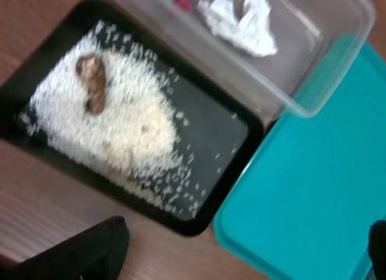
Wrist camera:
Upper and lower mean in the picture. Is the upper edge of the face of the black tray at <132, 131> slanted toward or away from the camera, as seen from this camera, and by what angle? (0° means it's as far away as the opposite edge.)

1 degree away

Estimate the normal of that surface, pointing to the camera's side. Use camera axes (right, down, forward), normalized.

(0.12, 0.01, -0.99)

